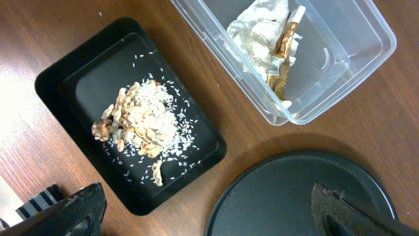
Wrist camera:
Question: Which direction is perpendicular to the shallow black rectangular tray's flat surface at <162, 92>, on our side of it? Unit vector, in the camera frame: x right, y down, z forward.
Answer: x=0.07, y=0.03, z=-1.00

